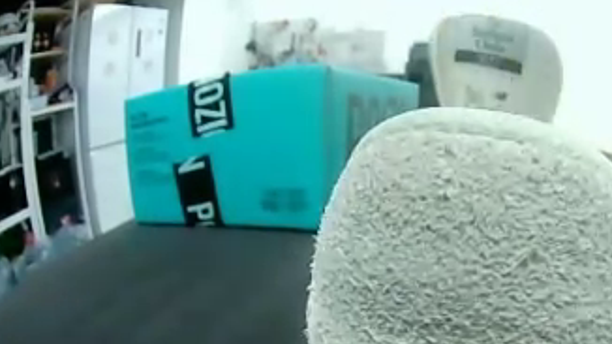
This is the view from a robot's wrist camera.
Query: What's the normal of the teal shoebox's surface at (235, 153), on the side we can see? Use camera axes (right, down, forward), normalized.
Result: (-0.43, 0.18, -0.88)
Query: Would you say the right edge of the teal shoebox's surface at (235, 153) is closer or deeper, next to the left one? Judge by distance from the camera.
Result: closer
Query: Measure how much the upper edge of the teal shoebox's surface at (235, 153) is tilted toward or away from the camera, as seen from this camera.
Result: 10 deg toward
